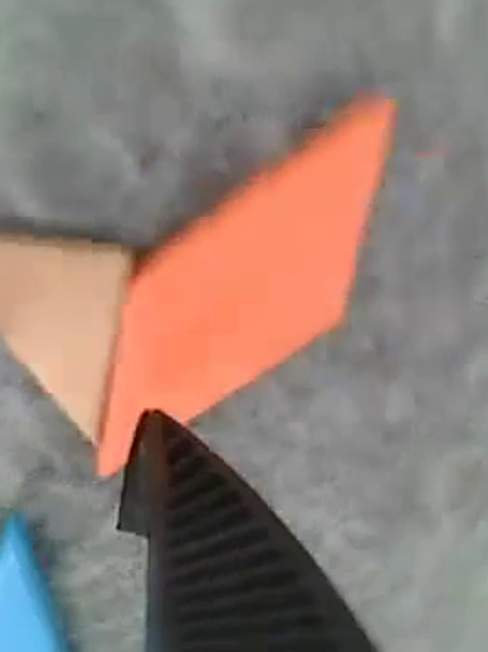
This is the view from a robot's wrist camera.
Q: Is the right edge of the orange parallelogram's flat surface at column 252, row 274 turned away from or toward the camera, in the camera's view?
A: Away from the camera
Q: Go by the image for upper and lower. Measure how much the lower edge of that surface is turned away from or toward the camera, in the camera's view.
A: Away from the camera by 19 degrees
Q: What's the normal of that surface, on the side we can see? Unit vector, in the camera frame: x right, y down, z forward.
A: [0.19, 0.38, -0.90]
